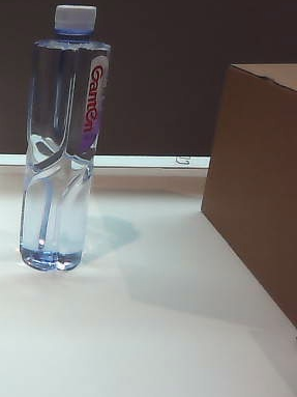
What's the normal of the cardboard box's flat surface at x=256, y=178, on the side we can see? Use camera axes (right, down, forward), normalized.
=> x=-0.97, y=0.00, z=-0.26
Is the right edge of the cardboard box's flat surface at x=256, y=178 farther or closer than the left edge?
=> closer
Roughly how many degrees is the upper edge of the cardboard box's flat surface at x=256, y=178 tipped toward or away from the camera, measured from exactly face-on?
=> away by 2 degrees
